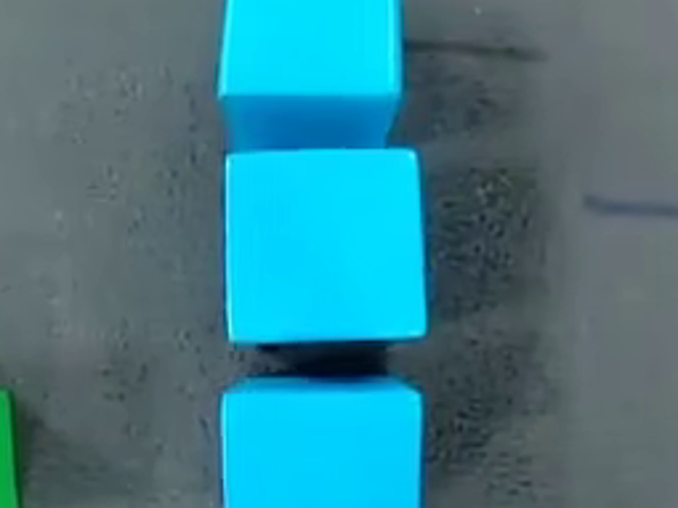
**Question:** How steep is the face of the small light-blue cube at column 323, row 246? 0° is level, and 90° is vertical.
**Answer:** 1 degree

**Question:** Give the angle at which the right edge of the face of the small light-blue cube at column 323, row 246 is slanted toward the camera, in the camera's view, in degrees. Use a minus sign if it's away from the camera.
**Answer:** 0

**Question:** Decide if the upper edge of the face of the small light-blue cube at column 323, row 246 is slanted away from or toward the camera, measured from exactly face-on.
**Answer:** away from the camera

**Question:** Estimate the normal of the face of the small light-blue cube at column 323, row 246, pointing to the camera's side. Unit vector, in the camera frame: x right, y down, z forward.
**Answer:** [0.03, -0.13, -0.99]

